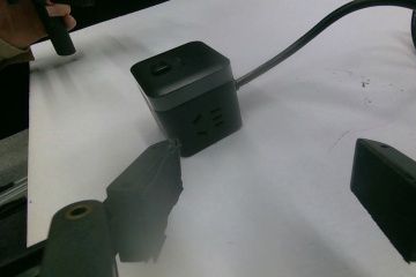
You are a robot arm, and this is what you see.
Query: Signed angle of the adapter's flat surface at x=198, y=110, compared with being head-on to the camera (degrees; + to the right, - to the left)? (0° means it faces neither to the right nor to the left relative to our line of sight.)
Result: 27
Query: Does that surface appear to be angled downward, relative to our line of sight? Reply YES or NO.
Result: YES
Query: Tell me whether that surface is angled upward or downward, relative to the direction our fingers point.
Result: down
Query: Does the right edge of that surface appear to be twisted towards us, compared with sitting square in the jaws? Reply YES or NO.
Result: NO
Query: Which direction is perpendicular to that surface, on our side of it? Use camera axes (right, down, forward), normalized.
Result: [0.44, 0.53, -0.73]
